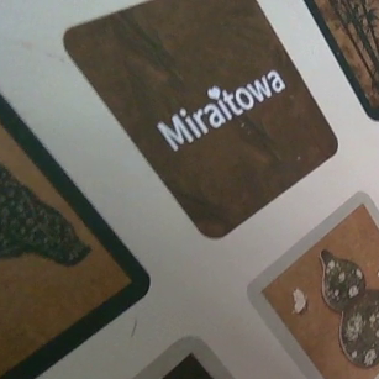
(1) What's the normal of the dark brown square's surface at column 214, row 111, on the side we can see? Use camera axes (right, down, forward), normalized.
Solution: x=0.35, y=-0.24, z=-0.90
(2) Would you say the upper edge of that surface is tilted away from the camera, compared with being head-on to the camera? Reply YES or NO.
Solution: YES
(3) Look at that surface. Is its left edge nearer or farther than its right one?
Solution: nearer
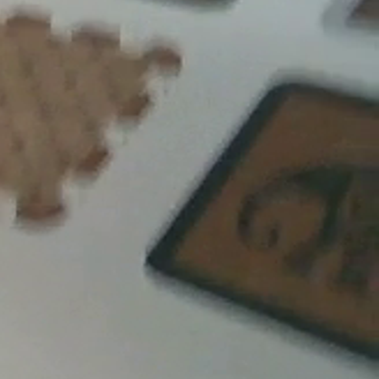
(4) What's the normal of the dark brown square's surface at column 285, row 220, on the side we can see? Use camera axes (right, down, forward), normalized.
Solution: x=0.03, y=-0.65, z=-0.76
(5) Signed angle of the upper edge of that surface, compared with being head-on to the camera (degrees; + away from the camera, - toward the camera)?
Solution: 39
